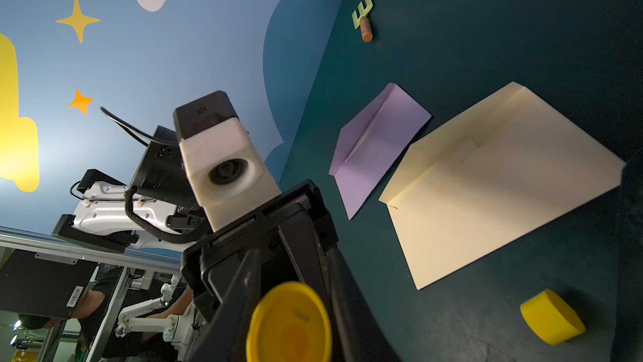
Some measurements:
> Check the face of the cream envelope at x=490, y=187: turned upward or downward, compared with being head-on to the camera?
Up.
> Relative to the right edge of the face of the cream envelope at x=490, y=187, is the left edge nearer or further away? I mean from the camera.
Further away.
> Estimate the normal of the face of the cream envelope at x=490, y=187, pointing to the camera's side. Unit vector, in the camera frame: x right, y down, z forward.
x=-0.83, y=-0.25, z=-0.50
